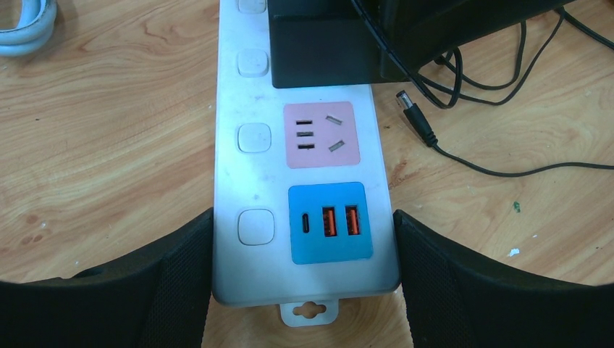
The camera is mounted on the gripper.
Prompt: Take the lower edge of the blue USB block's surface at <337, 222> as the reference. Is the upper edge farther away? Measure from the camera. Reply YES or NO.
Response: YES

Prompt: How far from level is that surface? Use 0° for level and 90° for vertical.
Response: 1°

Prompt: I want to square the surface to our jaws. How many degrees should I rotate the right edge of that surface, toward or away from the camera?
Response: turn it toward the camera by 2°

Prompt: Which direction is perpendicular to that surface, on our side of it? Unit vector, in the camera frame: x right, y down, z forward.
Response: x=0.02, y=-0.34, z=-0.94

